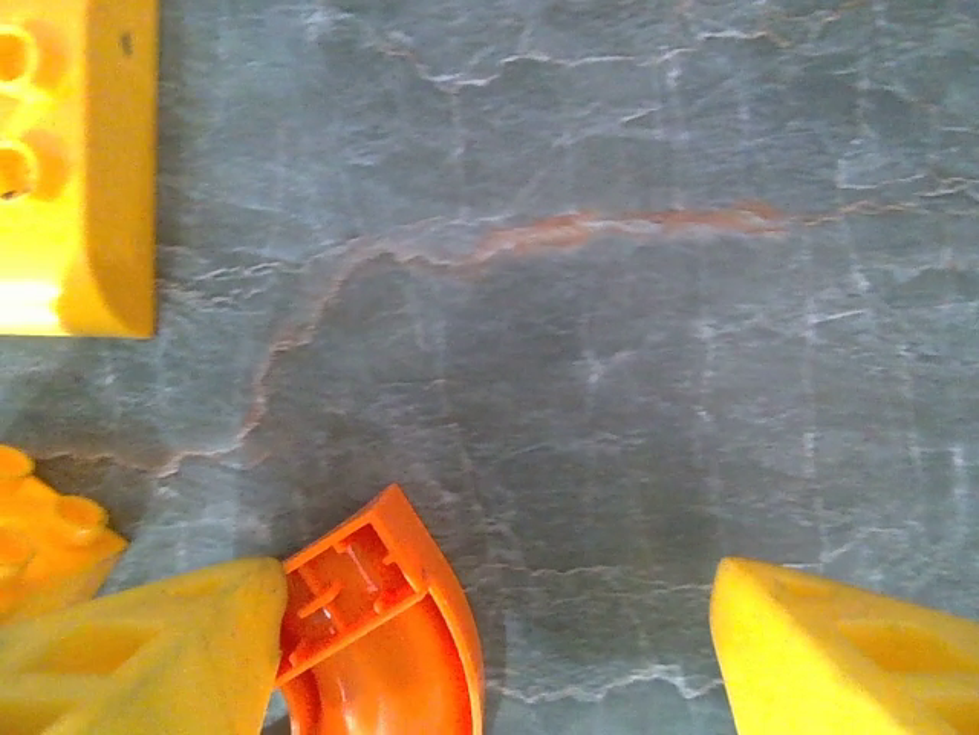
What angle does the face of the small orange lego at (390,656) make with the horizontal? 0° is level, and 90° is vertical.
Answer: 11°
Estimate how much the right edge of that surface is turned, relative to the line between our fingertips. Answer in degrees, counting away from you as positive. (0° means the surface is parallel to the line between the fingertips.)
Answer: -2
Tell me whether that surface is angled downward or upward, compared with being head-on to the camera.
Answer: down
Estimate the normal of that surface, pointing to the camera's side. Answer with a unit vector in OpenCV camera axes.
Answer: [-0.04, 0.24, -0.97]
